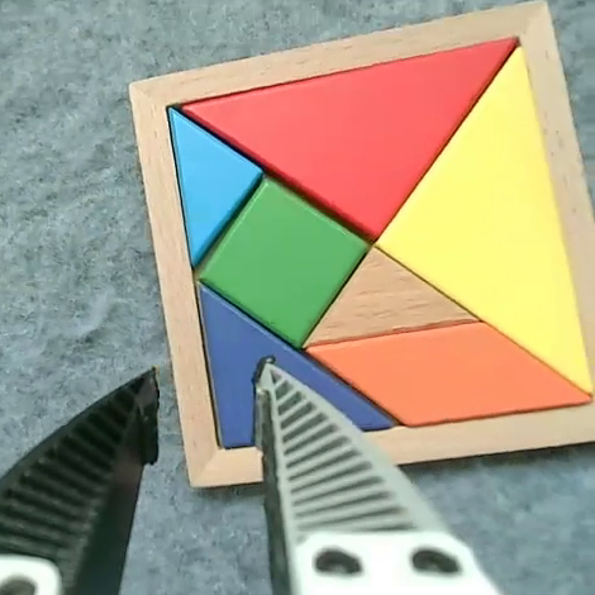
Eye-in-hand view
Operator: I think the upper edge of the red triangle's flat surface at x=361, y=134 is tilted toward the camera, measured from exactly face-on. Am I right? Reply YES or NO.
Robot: NO
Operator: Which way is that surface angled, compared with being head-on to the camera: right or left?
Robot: right
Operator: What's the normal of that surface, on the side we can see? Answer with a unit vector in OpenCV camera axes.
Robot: x=0.07, y=-0.08, z=-0.99
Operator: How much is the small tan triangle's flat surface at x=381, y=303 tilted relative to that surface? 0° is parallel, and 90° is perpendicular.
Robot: 1°
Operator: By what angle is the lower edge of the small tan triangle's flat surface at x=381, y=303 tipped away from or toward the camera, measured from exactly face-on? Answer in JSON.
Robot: {"direction": "toward", "degrees": 4}
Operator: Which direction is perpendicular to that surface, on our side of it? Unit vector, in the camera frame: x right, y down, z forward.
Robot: x=0.06, y=-0.07, z=-1.00
